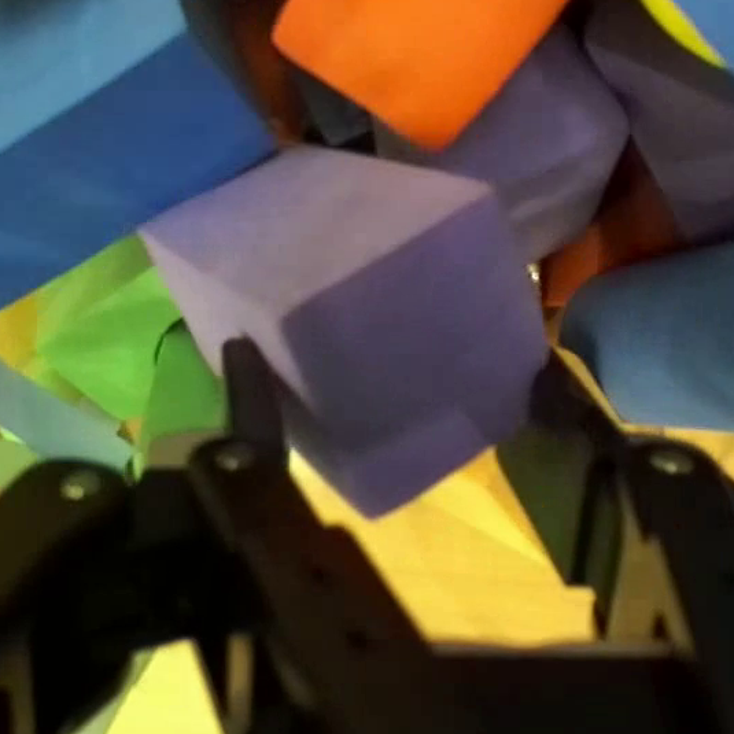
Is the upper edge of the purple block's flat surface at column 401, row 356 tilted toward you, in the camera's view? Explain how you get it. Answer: Normal (right, down, forward): [0.42, 0.33, -0.84]
Result: yes
